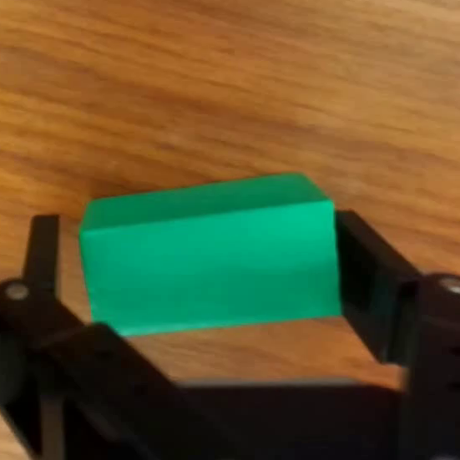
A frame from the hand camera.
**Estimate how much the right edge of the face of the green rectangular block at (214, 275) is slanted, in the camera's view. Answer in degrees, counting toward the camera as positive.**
-9

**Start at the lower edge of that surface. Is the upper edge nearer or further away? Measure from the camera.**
Nearer.

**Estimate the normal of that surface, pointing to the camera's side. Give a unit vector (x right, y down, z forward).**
(0.18, 0.20, -0.96)

